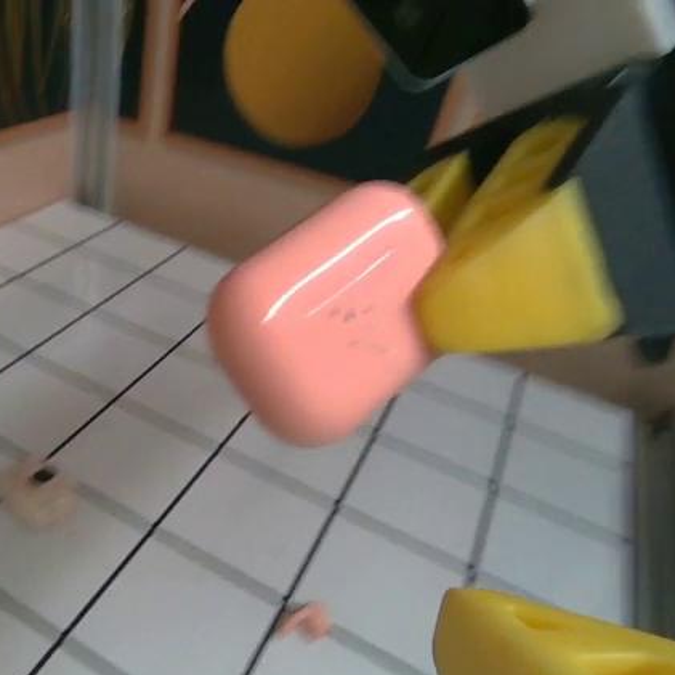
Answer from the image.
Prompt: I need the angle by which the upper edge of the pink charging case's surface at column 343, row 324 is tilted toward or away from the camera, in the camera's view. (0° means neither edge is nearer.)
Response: Away by 3 deg.

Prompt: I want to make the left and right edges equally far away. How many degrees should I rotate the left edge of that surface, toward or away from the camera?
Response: Turn it away from the camera by 34 deg.

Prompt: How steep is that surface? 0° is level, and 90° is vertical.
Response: 54 deg.

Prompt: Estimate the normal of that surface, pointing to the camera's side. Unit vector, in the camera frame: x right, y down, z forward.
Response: x=0.55, y=-0.03, z=-0.83

